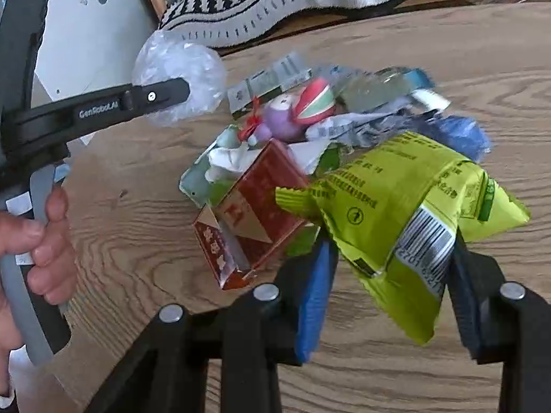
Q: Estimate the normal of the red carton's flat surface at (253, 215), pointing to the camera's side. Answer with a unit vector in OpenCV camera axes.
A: (-0.55, -0.16, -0.82)
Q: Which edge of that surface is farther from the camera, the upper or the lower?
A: Upper.
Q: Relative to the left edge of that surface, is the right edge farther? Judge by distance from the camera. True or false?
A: False.
